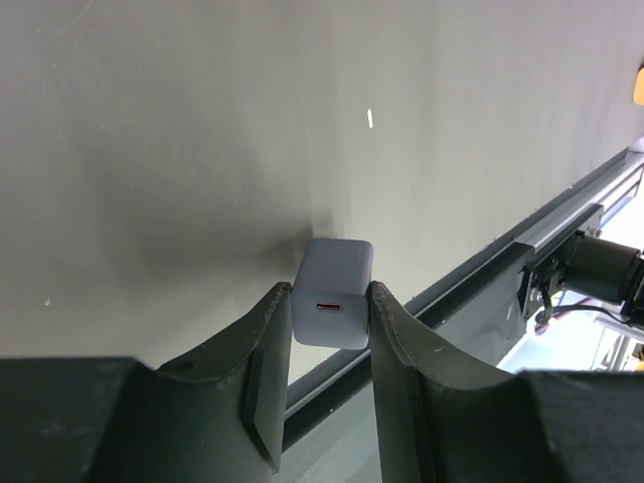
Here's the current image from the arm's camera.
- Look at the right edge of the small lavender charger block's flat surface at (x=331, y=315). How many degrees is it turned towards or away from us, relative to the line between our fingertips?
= 9 degrees towards
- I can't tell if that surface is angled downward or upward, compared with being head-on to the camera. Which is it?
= Down
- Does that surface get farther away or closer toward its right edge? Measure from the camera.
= Closer
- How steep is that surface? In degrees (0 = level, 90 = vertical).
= 52 degrees
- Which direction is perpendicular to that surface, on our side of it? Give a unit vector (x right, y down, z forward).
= (-0.17, 0.54, -0.82)
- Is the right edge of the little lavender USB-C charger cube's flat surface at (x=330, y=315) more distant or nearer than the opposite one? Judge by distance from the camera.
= Nearer
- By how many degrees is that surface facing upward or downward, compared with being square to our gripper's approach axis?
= 16 degrees up
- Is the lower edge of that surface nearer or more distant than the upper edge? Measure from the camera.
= More distant
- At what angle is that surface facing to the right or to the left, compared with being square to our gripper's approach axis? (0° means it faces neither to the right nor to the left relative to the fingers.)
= 9 degrees left
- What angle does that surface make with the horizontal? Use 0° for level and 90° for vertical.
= 51 degrees
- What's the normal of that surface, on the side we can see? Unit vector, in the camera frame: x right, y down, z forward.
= (-0.17, 0.54, -0.82)
